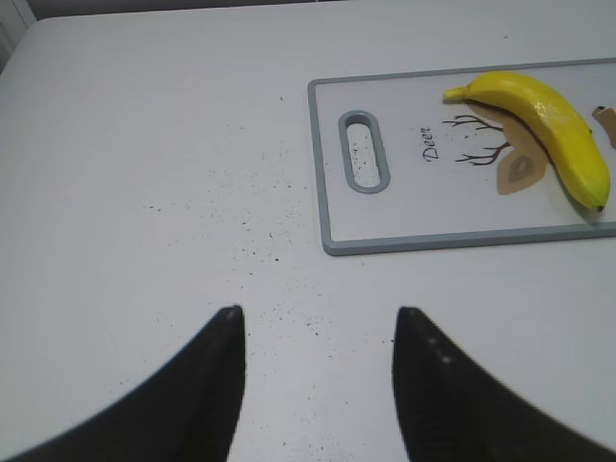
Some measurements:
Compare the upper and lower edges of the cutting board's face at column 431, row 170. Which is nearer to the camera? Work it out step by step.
Normal (right, down, forward): (-0.07, -0.57, -0.82)
Result: The lower edge.
